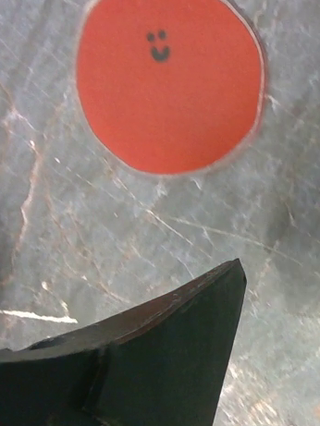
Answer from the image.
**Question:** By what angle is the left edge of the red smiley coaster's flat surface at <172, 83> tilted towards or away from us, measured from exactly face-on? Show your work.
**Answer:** Normal (right, down, forward): [-0.61, 0.16, -0.78]
Result: Away from us by 36 degrees.

